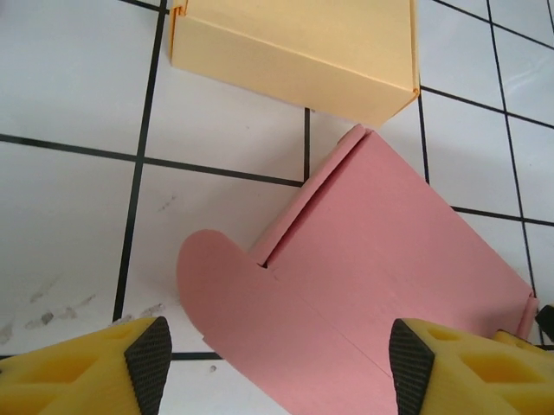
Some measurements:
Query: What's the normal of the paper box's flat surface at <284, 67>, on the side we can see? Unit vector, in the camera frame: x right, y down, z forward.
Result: [-0.06, 0.93, -0.36]
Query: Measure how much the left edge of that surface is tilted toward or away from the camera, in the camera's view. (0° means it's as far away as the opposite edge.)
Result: 4 degrees away
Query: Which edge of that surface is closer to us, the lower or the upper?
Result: upper
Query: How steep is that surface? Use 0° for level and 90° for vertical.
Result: 85 degrees
